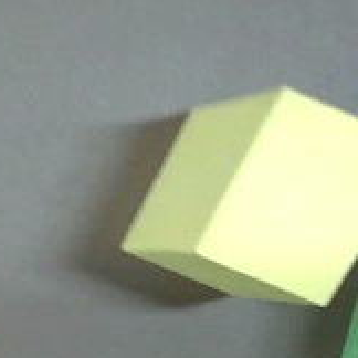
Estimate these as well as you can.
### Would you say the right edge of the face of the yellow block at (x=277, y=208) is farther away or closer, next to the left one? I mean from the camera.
farther away

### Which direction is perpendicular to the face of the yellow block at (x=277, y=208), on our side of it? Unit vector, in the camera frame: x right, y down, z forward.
x=0.49, y=-0.01, z=-0.87

